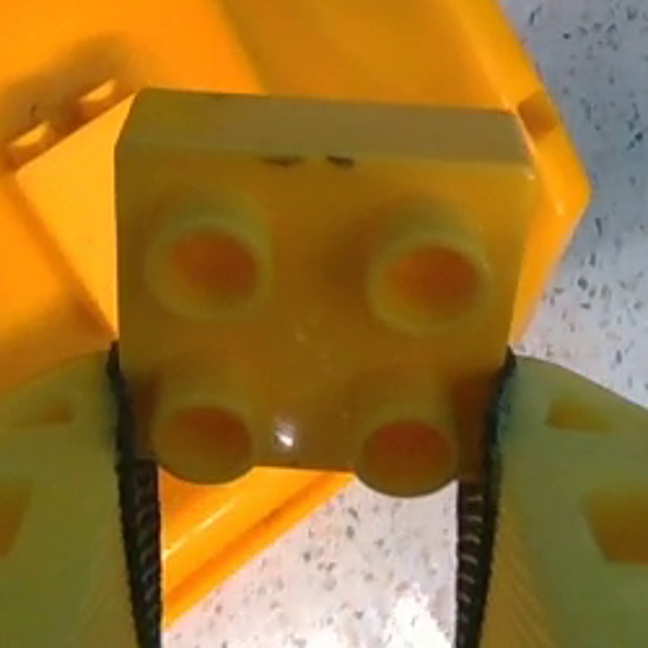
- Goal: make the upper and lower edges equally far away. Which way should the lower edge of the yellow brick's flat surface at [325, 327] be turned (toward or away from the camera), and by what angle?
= turn it toward the camera by 31 degrees
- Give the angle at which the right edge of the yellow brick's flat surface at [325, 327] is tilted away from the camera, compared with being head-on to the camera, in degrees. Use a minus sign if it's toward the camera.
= 2
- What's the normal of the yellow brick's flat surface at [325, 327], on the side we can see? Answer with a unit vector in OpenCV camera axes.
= [0.03, 0.51, -0.86]
